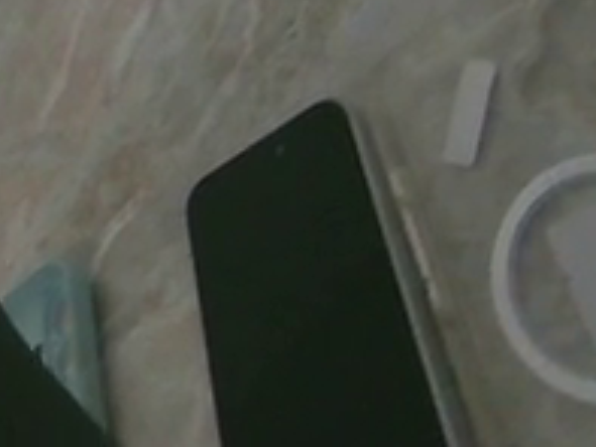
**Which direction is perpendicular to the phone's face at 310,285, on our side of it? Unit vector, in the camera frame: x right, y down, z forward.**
x=-0.68, y=-0.32, z=-0.66

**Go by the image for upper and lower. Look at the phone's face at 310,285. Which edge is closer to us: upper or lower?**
Lower.

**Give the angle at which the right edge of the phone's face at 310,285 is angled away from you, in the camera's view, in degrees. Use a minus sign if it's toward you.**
-45

